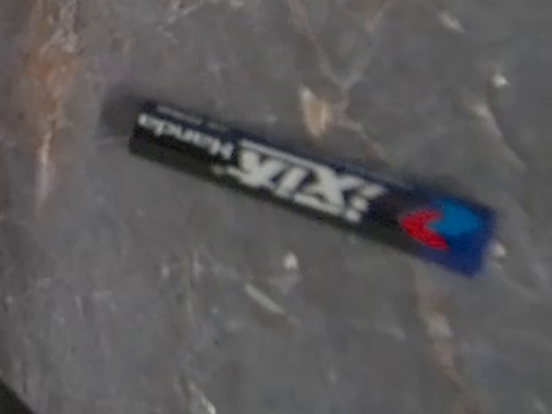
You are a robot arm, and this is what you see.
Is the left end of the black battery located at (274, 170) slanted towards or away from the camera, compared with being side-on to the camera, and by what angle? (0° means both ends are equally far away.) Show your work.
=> Ends: left (107, 111); right (493, 248)
Axis, right to left (right, down, forward): (-0.94, -0.35, -0.01)
Result: 0 degrees
